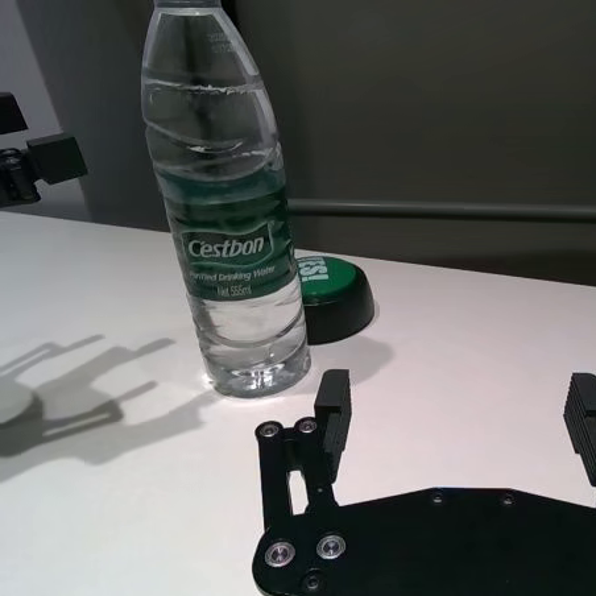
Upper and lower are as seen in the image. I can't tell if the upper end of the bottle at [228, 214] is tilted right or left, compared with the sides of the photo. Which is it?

left

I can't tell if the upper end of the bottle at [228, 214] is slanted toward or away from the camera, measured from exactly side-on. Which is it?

toward the camera

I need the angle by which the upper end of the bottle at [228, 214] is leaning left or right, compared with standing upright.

0°

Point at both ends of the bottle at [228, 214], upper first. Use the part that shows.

[186, 0] and [265, 394]

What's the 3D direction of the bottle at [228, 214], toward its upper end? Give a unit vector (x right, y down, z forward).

x=-0.12, y=-0.89, z=-0.44

